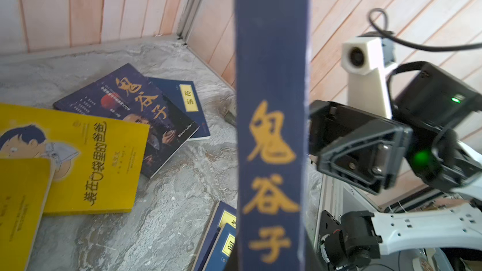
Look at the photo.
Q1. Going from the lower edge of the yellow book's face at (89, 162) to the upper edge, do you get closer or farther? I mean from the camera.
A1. farther

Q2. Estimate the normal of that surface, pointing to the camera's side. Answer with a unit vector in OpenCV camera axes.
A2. [0.43, -0.40, -0.81]

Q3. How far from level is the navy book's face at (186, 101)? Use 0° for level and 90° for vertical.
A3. 1 deg

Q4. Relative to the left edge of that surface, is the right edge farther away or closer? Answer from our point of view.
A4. farther away

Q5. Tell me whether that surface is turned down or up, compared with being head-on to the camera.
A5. up

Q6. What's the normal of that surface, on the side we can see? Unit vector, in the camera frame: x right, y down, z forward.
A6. [0.48, -0.57, -0.67]

